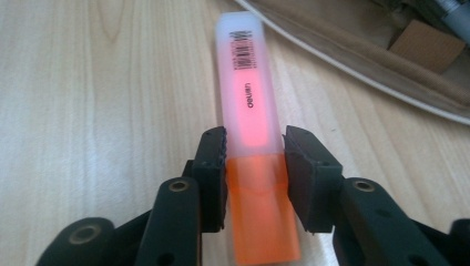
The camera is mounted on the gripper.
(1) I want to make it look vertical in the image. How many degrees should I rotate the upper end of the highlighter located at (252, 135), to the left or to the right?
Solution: turn it 7° right
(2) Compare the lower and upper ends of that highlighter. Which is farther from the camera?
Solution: upper
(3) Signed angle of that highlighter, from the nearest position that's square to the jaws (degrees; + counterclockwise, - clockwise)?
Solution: 7
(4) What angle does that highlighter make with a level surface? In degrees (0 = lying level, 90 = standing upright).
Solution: 3°
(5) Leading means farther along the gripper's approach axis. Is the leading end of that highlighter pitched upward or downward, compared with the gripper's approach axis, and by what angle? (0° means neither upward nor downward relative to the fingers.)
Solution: 48° up
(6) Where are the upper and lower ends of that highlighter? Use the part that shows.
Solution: (236, 11) and (268, 263)
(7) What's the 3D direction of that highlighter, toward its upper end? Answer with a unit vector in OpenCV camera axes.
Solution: x=-0.09, y=-0.91, z=0.40
